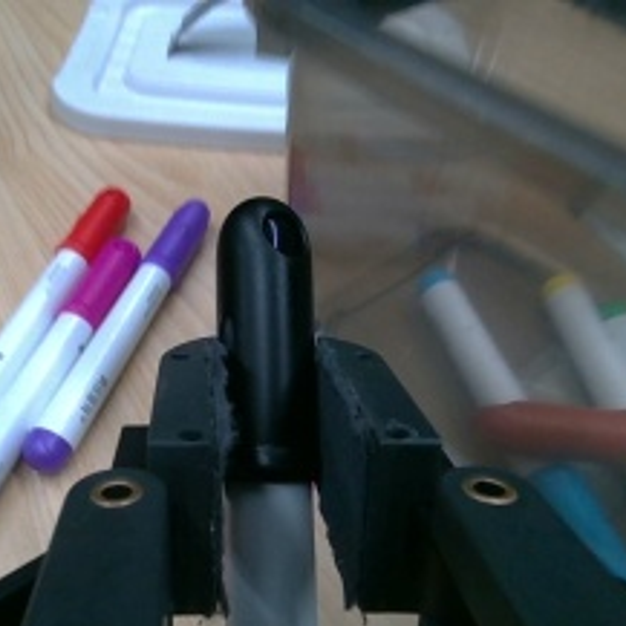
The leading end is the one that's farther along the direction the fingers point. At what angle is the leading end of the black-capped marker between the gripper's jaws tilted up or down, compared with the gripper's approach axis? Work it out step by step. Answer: Ends: upper 262,196; lower 279,481
Axis, lower to upper (right, down, forward): [-0.08, -0.95, 0.31]
Fingers: [-0.15, -0.26, 0.95]
Result: 57° up
